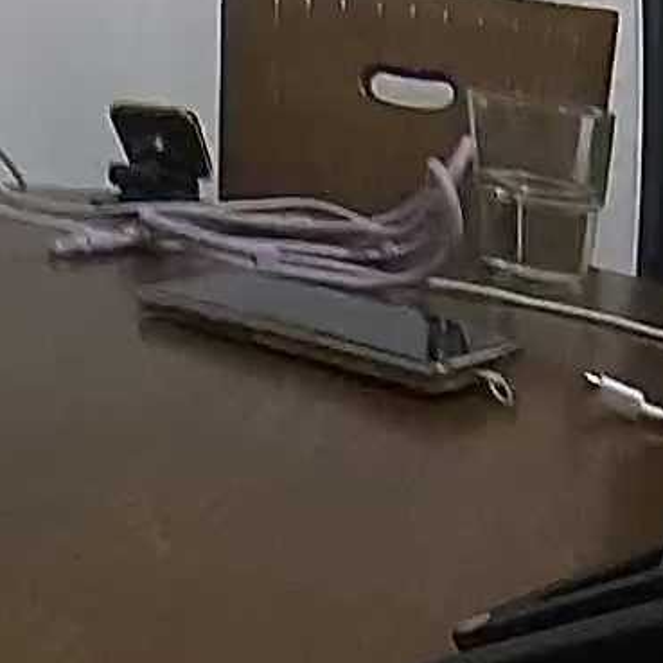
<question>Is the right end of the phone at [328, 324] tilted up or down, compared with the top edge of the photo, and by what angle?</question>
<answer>down by 14°</answer>
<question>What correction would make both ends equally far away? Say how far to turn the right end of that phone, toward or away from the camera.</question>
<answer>turn it away from the camera by 29°</answer>
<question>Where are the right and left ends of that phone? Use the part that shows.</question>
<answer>[512, 374] and [141, 284]</answer>
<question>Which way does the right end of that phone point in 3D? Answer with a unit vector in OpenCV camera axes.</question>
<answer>x=0.86, y=0.18, z=-0.48</answer>
